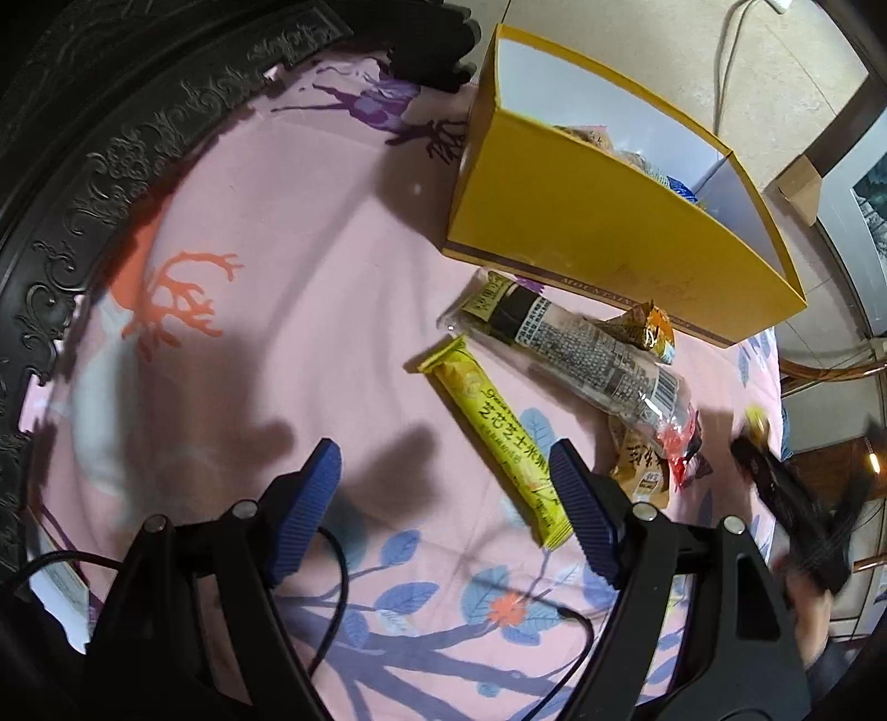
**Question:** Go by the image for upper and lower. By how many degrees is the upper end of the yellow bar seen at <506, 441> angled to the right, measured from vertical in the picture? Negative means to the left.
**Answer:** -32

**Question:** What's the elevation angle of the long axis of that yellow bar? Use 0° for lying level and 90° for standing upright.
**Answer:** 0°

